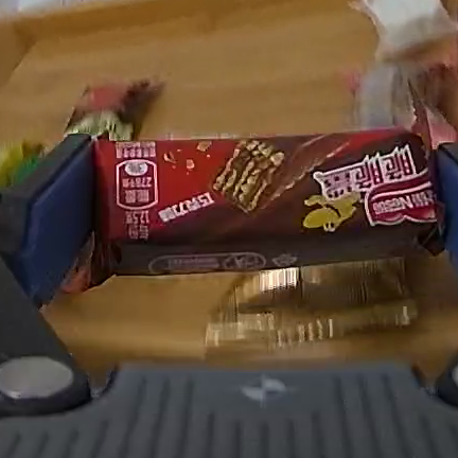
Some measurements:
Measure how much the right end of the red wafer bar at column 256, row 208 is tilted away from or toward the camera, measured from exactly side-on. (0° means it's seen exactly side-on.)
8 degrees away from the camera
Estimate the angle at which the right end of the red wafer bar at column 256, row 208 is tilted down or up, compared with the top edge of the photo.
4 degrees up
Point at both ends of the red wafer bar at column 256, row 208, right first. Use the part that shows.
column 439, row 191 and column 72, row 215
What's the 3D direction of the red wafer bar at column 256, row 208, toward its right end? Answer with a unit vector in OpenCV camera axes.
(0.99, -0.06, 0.09)
